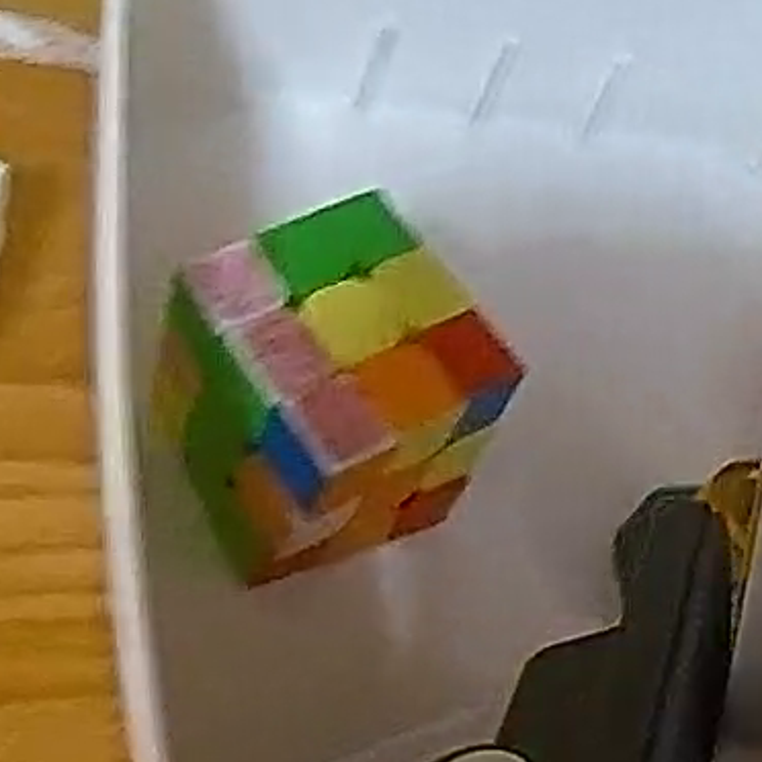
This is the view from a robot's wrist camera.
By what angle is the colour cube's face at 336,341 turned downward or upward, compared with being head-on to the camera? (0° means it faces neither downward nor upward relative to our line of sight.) 37° up
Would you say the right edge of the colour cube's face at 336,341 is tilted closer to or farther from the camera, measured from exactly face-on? farther
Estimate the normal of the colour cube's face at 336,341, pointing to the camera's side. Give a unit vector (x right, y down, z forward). (0.29, -0.56, -0.78)
